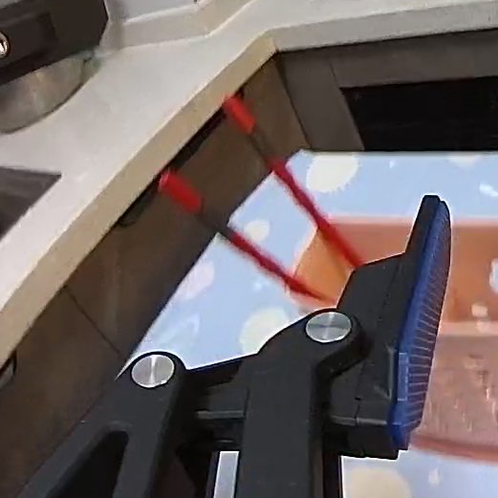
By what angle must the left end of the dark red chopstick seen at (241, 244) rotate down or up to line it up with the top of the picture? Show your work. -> Ends: left (159, 175); right (328, 307)
Result: Turn it down by 38°.
